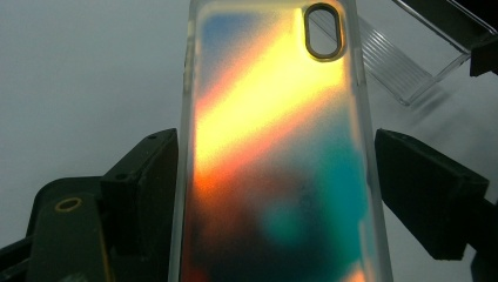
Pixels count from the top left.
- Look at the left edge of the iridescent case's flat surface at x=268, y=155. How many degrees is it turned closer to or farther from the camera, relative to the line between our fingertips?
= farther by 3 degrees
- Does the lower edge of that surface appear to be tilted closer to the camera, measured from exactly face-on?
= yes
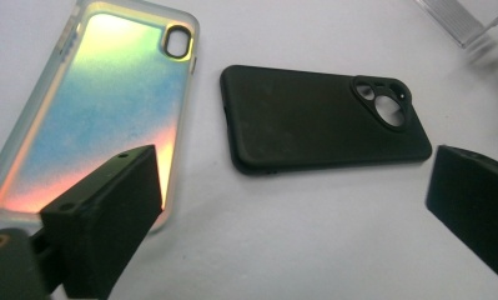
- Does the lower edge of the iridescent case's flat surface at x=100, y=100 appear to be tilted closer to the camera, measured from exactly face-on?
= yes
